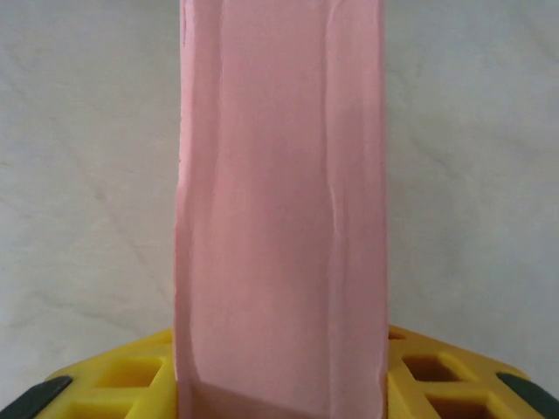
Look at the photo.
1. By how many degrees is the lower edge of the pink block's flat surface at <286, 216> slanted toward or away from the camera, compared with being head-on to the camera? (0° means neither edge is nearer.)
2 degrees toward the camera
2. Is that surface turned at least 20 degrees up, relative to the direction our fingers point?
yep
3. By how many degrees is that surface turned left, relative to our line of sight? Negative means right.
-4
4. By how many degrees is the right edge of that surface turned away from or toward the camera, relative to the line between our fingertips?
3 degrees away from the camera
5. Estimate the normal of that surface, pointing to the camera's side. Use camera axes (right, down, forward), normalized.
x=0.06, y=-0.05, z=-1.00
